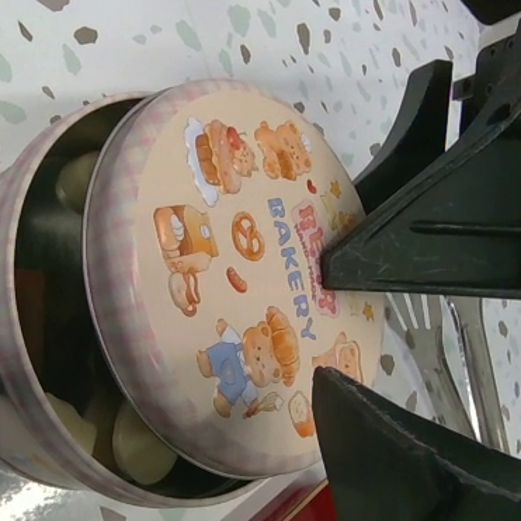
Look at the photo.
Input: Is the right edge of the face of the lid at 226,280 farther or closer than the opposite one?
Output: Farther.
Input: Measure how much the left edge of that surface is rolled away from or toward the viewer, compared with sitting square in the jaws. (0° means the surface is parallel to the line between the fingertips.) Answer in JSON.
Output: {"direction": "toward", "degrees": 39}
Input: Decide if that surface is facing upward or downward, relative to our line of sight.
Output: Up.
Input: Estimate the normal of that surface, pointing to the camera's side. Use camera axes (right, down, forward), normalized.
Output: (0.74, -0.22, -0.64)
